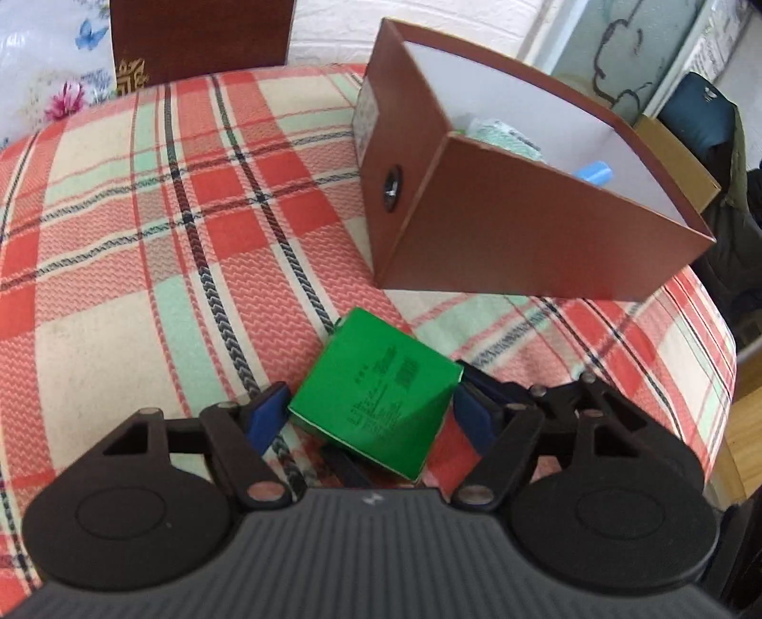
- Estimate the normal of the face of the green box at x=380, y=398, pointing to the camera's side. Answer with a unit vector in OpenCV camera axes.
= [0.23, -0.45, -0.86]
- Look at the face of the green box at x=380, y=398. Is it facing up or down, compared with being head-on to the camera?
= up
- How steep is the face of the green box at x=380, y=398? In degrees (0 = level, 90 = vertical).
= 4 degrees
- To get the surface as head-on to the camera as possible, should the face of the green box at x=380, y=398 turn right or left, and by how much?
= turn it left by 14 degrees
